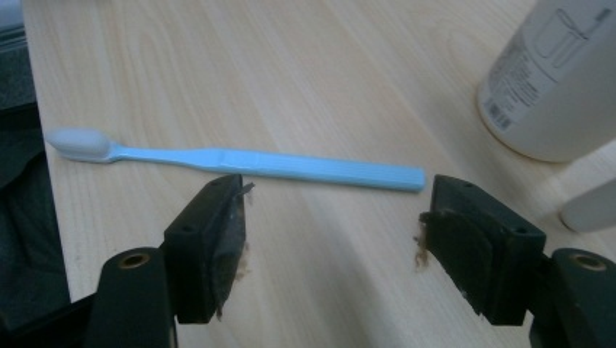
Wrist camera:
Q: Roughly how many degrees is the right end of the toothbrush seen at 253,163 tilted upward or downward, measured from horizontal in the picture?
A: 5 degrees down
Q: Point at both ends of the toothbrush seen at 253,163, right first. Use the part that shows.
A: 424,180 and 44,144
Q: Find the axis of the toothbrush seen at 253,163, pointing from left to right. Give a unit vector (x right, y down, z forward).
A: (1.00, 0.09, -0.01)
